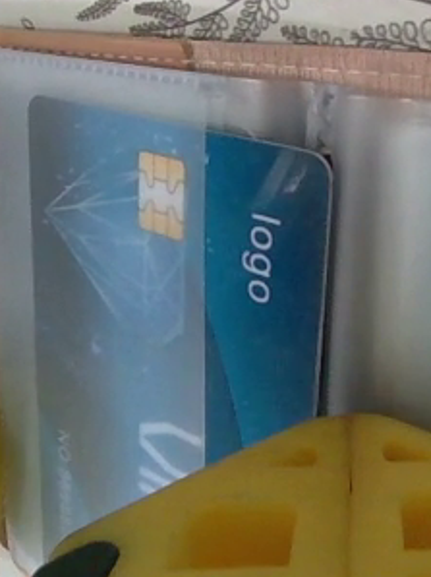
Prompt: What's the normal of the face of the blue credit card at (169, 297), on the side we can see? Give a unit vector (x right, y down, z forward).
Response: [-0.67, 0.27, -0.69]

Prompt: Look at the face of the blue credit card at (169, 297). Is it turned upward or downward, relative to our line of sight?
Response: down

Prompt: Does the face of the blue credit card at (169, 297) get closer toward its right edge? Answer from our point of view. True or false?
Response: true

